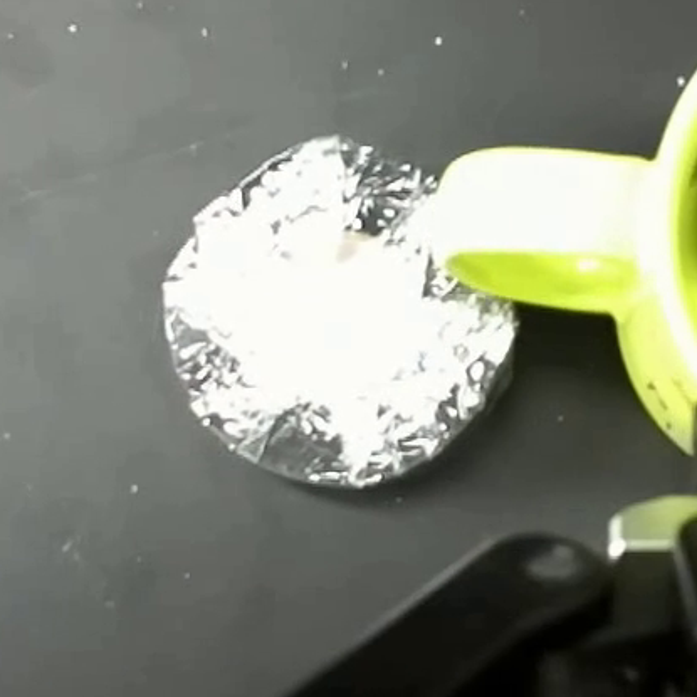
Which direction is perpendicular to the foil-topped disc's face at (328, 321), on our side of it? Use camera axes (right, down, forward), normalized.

(-0.12, -0.08, -0.99)

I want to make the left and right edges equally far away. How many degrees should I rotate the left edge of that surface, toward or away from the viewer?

Turn it toward the viewer by 8°

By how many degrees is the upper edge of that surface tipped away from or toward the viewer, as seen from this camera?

Away from the viewer by 6°

